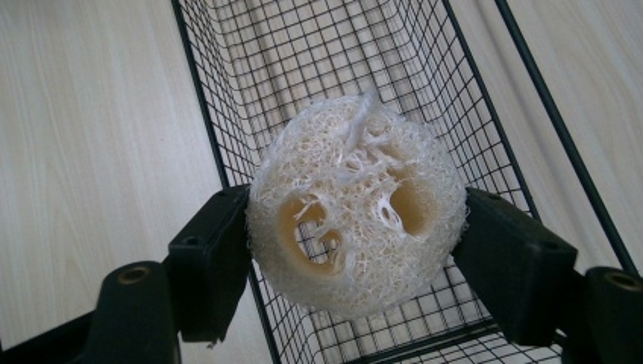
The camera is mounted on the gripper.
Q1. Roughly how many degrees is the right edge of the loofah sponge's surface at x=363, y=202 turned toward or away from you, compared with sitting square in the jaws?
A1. Away by 5 degrees.

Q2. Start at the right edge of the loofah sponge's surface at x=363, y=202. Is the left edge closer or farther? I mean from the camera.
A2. Closer.

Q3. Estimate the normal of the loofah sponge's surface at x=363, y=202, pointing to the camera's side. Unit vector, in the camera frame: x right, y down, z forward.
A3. (0.09, -0.03, -1.00)

